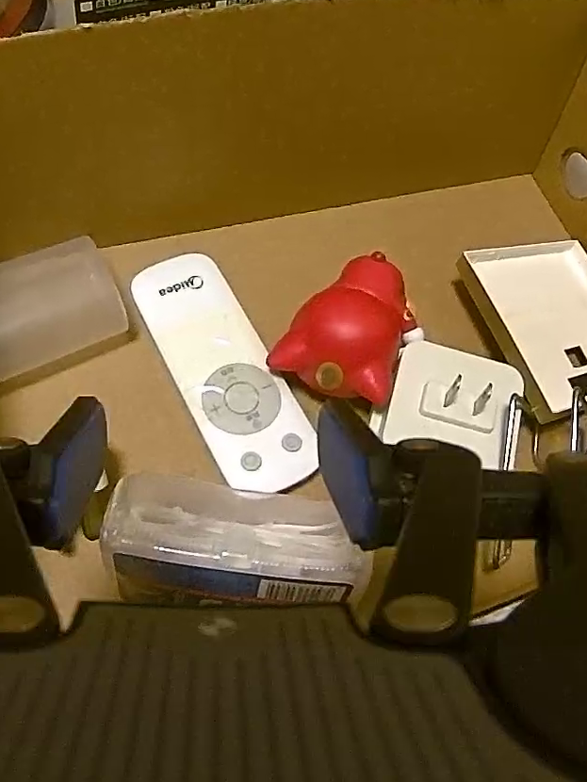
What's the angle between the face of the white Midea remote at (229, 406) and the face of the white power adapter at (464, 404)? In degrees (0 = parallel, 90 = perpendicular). 5 degrees
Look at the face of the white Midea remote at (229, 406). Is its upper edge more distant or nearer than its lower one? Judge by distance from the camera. more distant
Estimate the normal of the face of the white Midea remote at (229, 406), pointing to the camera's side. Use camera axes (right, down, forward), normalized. [0.11, -0.42, -0.90]
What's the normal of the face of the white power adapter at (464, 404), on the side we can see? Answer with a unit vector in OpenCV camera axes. [0.02, -0.45, -0.89]
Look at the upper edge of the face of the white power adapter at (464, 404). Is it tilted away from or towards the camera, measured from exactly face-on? away from the camera
